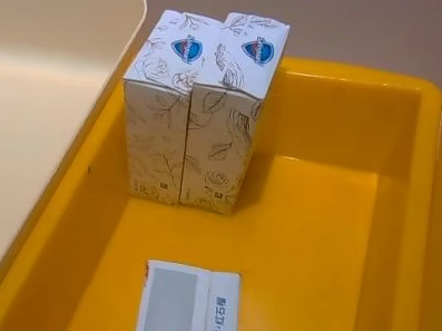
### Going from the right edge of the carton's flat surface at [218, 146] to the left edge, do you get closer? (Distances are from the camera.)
No.

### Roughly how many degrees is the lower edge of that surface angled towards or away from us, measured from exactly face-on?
Away from us by 45 degrees.

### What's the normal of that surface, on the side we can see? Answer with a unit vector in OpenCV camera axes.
(-0.26, 0.71, -0.66)

